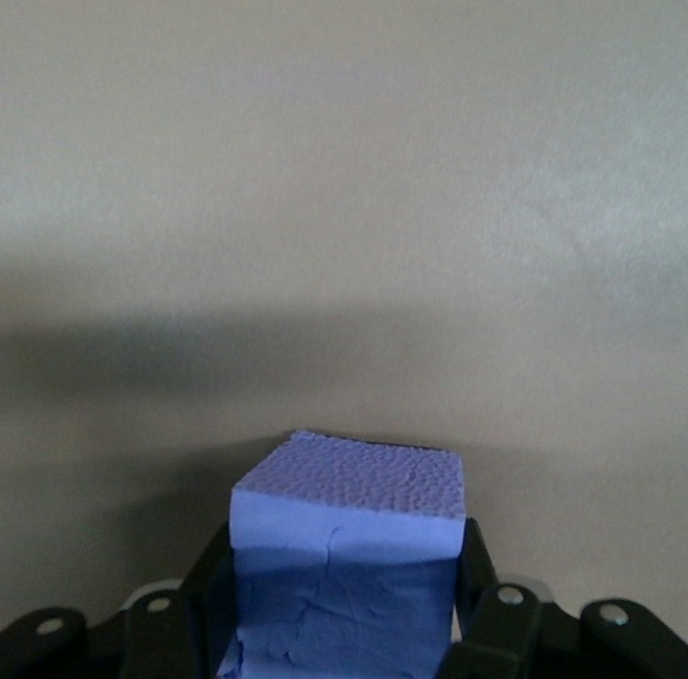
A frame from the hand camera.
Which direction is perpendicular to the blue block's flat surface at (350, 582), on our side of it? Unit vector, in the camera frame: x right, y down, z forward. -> [-0.16, 0.12, -0.98]
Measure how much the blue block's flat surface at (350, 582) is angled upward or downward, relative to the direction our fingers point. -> 1 deg downward
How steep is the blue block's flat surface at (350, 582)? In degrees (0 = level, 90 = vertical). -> 2 deg
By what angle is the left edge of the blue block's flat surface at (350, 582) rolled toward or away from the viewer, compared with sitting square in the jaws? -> 6 deg away from the viewer
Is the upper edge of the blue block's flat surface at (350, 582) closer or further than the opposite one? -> closer
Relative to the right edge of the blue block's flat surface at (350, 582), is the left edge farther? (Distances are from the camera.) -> yep
